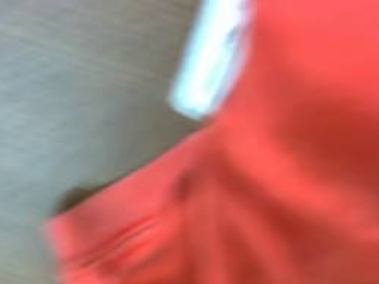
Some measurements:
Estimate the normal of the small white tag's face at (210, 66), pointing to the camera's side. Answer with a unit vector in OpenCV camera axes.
(-0.18, 0.50, -0.85)
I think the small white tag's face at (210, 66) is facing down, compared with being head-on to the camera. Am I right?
Yep
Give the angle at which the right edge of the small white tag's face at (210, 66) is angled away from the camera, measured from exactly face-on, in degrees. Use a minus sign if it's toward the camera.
-9
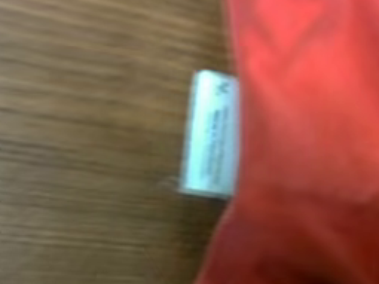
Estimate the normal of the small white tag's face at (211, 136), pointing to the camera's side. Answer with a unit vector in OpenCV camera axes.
(0.27, -0.03, -0.96)
